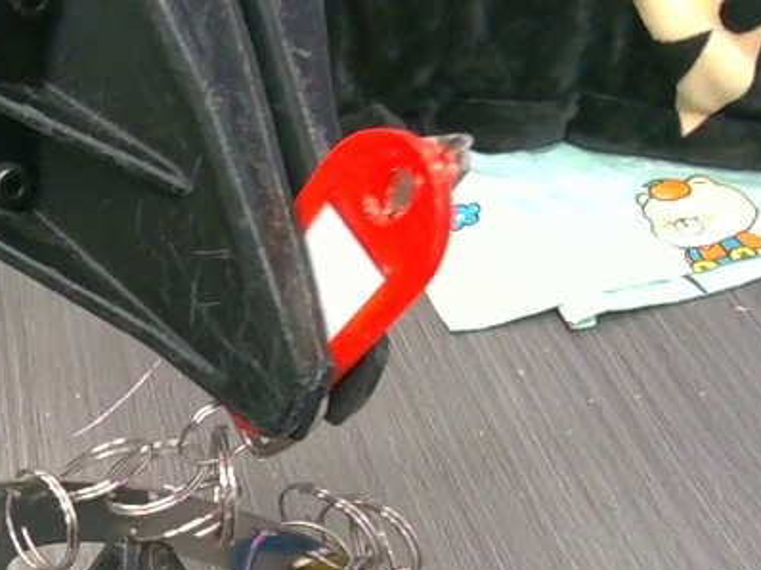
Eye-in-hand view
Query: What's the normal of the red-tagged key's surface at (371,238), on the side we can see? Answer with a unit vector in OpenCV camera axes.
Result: (-0.64, 0.05, -0.77)
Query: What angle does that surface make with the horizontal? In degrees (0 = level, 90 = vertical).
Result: 64°.
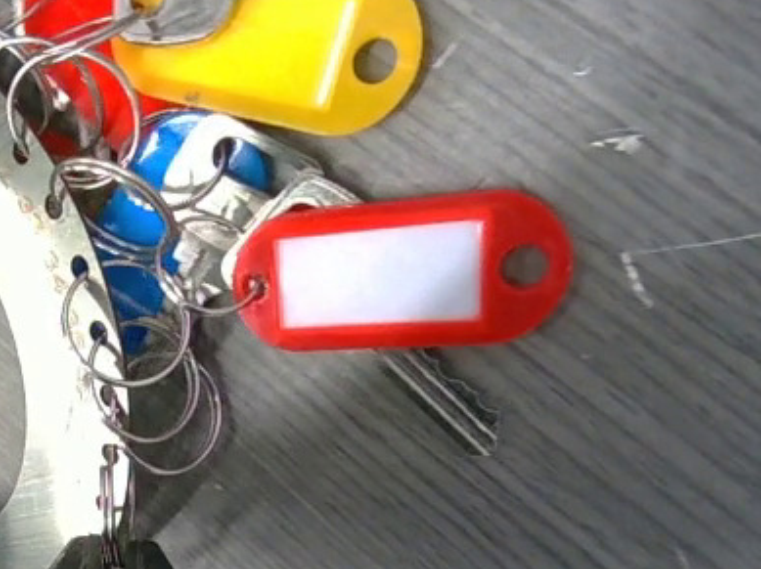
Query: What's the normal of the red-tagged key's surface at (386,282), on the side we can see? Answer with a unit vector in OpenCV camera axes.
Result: (-0.20, 0.18, -0.96)
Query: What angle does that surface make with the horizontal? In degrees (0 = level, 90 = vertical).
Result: 4°.
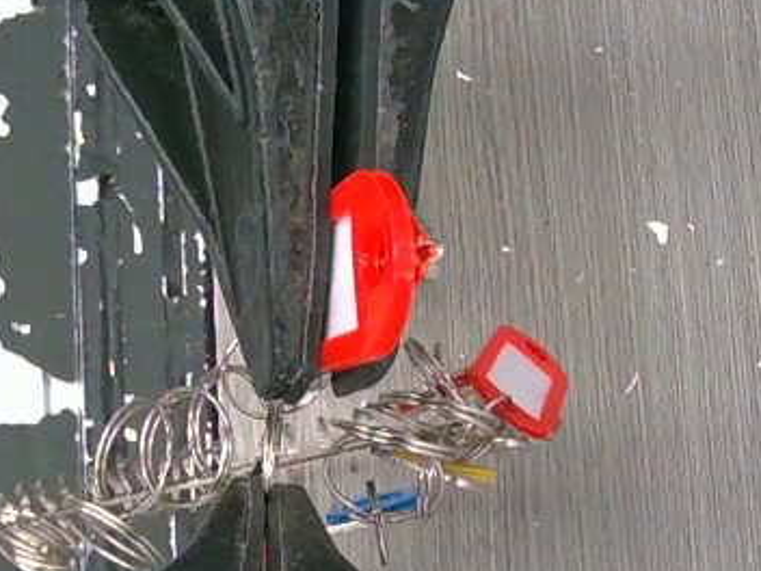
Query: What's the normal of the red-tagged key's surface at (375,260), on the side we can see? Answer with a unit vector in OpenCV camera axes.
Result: (-0.90, 0.06, -0.44)
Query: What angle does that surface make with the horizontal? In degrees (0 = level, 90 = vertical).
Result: 64°.
